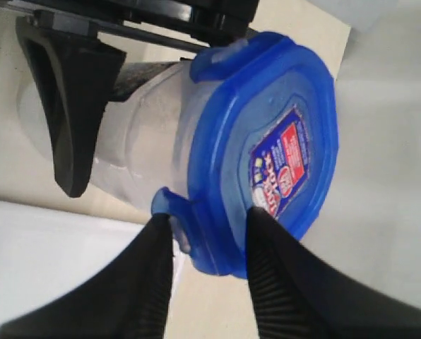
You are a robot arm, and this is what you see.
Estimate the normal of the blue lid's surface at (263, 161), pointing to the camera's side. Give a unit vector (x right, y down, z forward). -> (0.72, 0.22, -0.66)
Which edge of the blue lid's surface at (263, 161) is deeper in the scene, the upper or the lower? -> lower
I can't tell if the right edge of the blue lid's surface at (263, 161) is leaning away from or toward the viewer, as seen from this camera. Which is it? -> away
